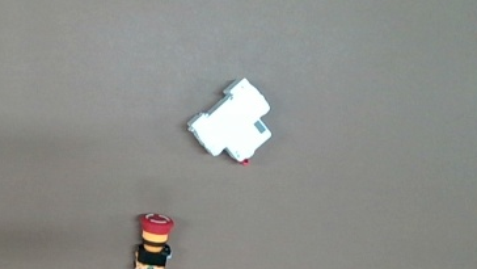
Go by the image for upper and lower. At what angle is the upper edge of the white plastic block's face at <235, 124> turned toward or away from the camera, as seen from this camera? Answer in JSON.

{"direction": "toward", "degrees": 3}

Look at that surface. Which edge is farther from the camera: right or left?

the right edge

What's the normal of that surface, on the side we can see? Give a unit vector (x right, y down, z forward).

(0.19, 0.08, -0.98)

